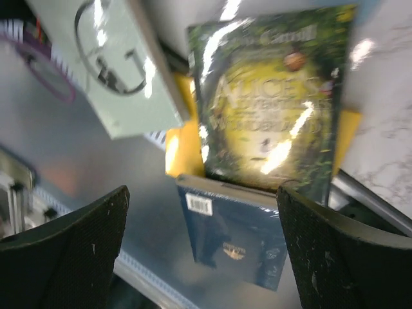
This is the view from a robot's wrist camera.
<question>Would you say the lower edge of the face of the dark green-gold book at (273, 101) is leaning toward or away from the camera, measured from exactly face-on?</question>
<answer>away</answer>
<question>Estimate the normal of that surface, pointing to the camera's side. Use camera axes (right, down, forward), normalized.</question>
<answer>(-0.36, 0.44, -0.82)</answer>
